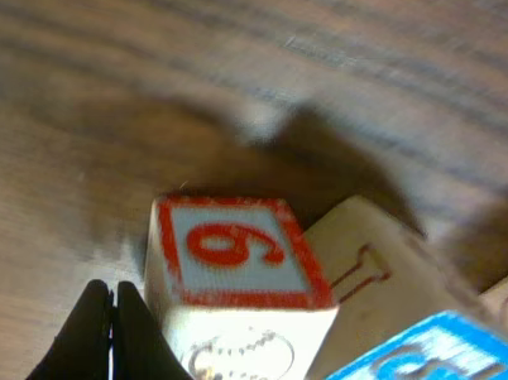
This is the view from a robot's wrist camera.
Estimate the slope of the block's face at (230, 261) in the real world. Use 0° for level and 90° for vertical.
83 degrees
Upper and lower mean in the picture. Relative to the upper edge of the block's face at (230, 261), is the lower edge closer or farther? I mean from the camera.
closer
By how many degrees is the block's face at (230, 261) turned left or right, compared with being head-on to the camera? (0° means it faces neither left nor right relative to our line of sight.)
right by 18 degrees
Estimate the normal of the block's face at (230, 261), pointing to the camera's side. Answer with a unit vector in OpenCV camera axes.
x=0.27, y=-0.73, z=-0.63
